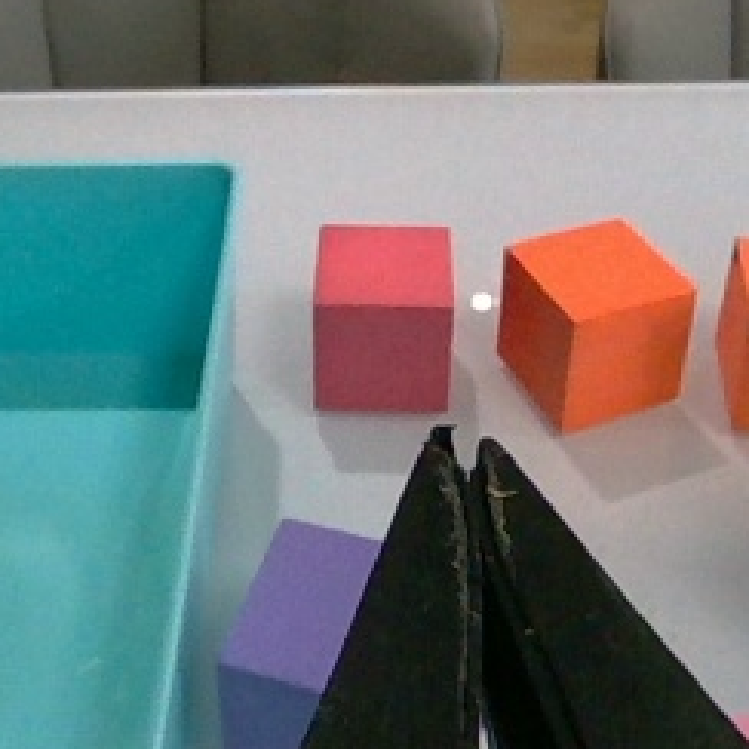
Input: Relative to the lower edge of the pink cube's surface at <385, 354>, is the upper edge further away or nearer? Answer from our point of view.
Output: Nearer.
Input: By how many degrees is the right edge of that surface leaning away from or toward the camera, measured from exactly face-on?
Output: 0°.
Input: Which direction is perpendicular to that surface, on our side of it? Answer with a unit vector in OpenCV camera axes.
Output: x=0.00, y=0.66, z=-0.75
